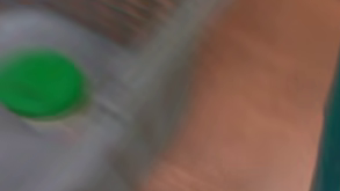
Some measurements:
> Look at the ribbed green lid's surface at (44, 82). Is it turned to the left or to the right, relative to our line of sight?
Left
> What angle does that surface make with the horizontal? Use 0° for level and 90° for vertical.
4 deg
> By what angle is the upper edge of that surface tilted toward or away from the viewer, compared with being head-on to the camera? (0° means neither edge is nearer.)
Away by 24 deg
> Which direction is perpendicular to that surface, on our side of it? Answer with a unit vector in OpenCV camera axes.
(-0.15, -0.37, -0.92)
